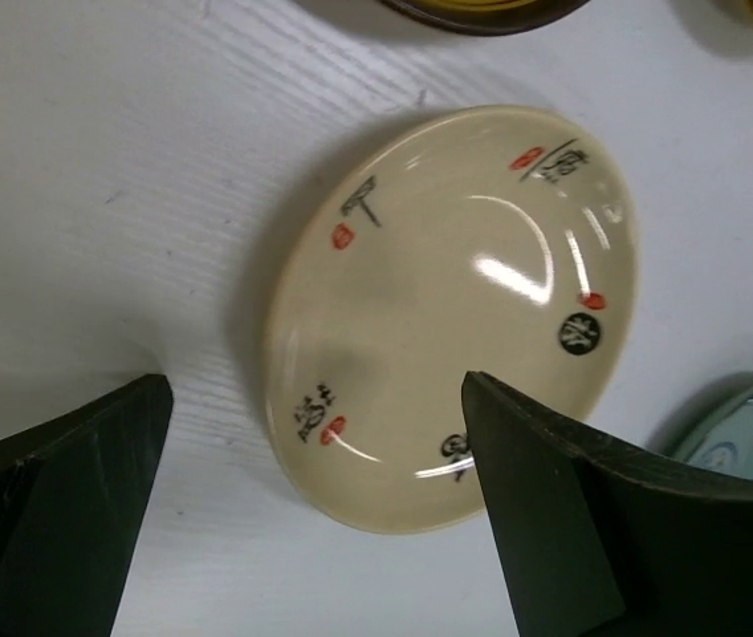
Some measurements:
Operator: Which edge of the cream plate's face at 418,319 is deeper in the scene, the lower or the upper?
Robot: The lower edge
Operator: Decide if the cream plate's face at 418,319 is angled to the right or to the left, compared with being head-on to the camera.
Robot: To the right
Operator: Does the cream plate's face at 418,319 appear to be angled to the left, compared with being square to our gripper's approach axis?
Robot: No
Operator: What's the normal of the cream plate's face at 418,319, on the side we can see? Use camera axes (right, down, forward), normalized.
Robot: x=0.48, y=0.34, z=-0.81
